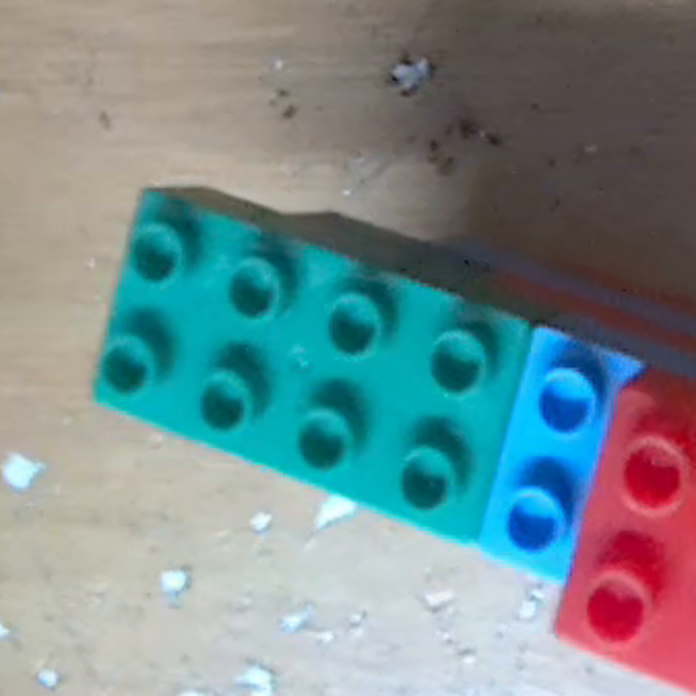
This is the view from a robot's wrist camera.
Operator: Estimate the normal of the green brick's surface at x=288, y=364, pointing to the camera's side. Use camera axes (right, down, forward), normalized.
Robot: x=-0.35, y=0.10, z=-0.93
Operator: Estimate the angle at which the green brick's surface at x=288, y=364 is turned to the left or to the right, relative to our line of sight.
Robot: 23° to the left
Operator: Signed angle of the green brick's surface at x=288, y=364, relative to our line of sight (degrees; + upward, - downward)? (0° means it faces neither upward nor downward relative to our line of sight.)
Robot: -7
